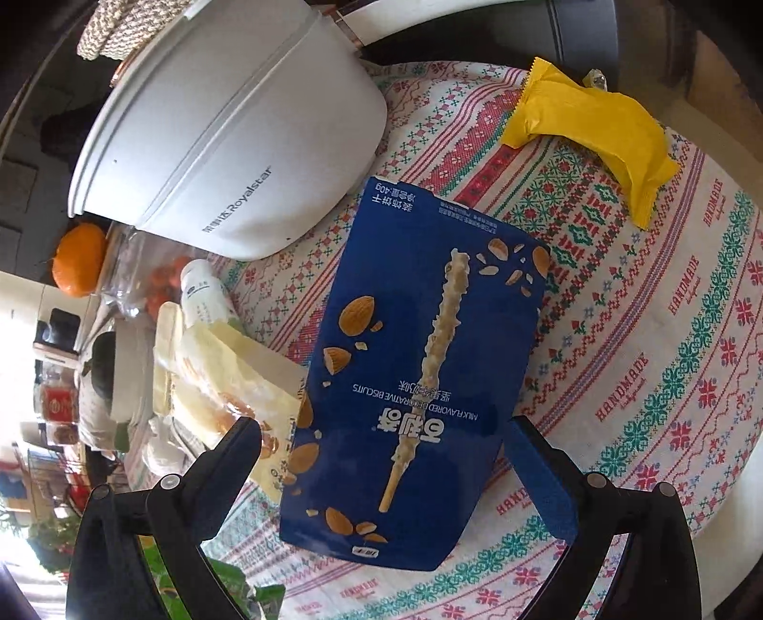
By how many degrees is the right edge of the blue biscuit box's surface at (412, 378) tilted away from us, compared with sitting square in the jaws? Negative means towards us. 4
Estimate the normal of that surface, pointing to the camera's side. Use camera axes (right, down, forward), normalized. (0.07, -0.08, -0.99)
